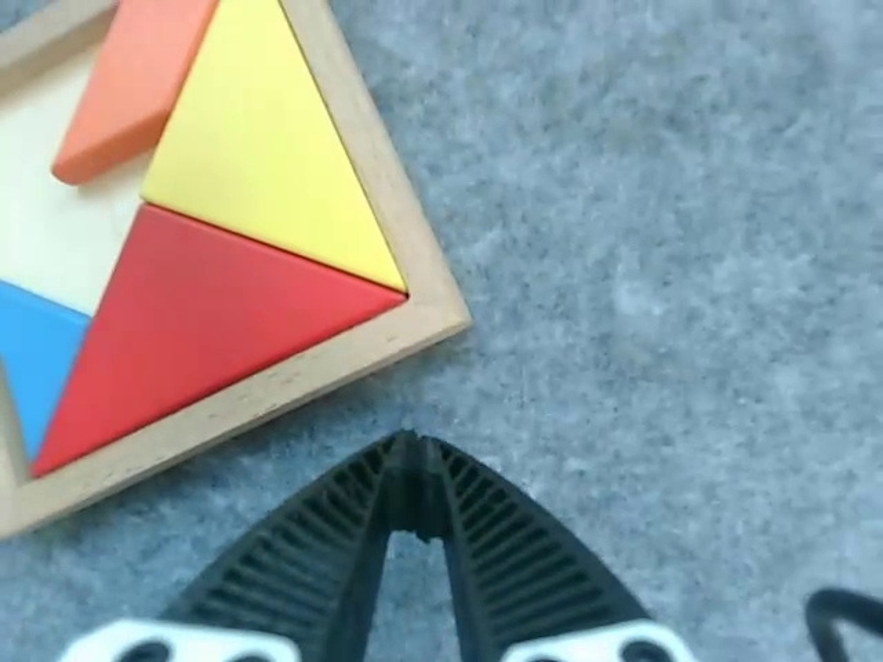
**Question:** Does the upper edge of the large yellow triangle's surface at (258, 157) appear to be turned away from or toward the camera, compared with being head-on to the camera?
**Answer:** away

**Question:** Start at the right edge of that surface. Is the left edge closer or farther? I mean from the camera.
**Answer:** farther

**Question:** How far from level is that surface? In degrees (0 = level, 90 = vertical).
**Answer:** 1°

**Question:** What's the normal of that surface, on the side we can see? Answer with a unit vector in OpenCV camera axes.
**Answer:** x=-0.17, y=-0.13, z=-0.98

